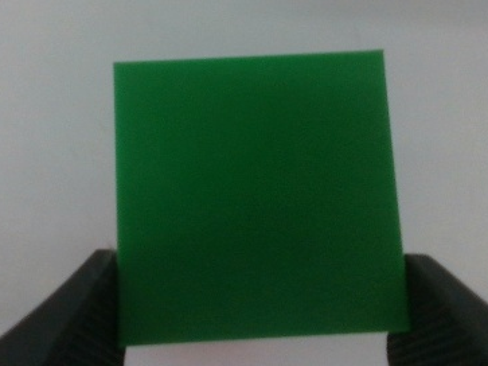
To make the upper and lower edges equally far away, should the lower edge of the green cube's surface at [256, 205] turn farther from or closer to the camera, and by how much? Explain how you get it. Normal (right, down, forward): x=-0.01, y=-0.08, z=-1.00
Result: turn it 3° farther from the camera
